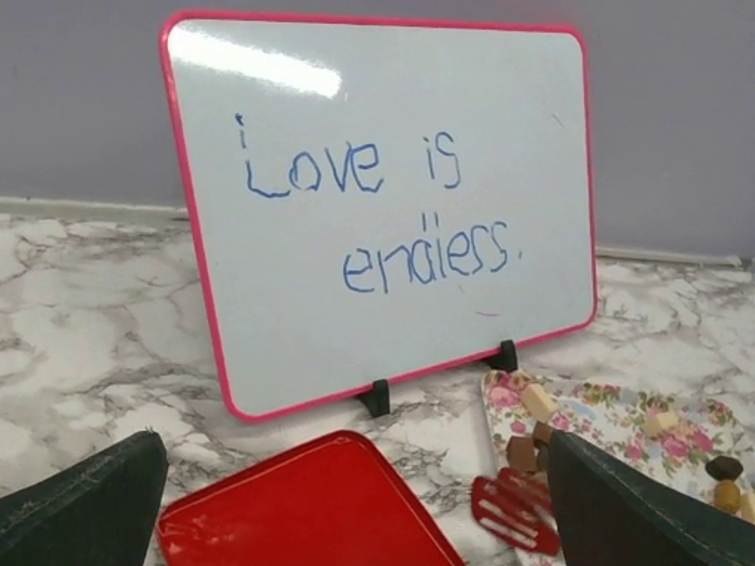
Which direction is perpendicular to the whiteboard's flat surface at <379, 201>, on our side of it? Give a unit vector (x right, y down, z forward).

(0.51, 0.04, -0.86)

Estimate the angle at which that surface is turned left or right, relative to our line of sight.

Right by 31°

